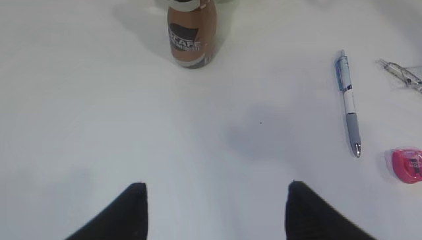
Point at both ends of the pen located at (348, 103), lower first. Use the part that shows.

(358, 157) and (339, 50)

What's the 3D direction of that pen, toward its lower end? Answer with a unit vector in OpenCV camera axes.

x=0.01, y=0.93, z=-0.35

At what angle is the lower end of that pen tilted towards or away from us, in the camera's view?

Towards by 22°.

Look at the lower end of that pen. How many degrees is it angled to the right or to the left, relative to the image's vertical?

Right by 10°.

